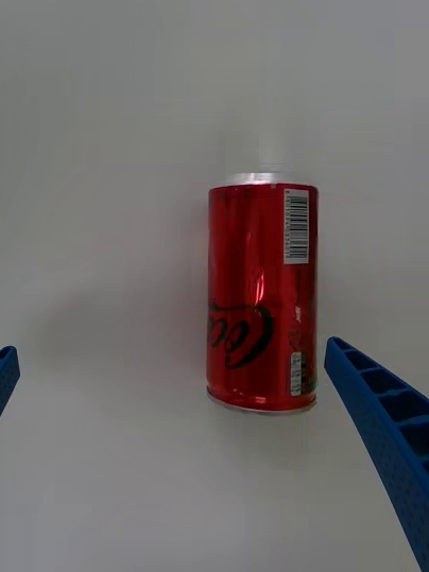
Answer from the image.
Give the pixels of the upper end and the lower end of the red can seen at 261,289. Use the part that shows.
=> 263,174 and 259,411
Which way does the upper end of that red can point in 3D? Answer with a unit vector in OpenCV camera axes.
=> x=0.02, y=-1.00, z=-0.09
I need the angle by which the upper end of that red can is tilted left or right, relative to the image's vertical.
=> Right by 1 degree
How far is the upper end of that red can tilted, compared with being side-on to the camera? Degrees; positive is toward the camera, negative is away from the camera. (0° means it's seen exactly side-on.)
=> 6
